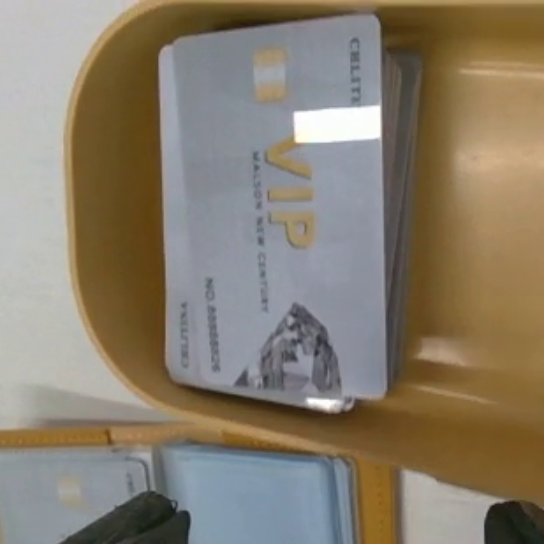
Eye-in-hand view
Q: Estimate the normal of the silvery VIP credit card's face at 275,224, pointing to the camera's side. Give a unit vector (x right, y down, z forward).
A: [-0.49, 0.13, -0.86]
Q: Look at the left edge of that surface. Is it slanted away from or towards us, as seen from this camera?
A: away from us
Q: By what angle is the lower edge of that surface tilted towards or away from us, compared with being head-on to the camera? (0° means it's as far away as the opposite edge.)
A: away from us by 5°
